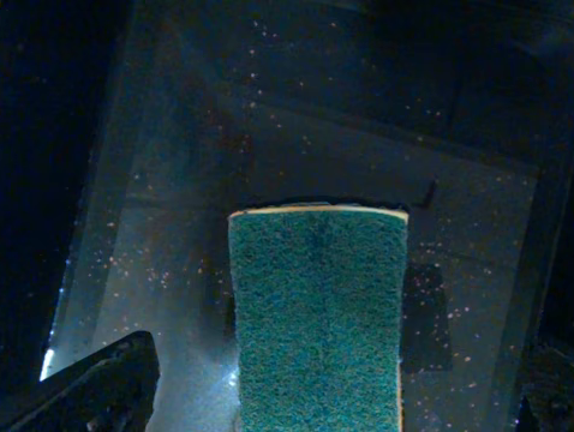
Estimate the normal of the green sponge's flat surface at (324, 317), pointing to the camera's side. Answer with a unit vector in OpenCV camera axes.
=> x=-0.09, y=0.02, z=-1.00
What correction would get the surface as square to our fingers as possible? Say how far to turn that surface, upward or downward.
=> turn it downward by 25 deg
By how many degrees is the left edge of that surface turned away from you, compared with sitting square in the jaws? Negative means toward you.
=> -2
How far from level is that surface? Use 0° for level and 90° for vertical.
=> 1 deg
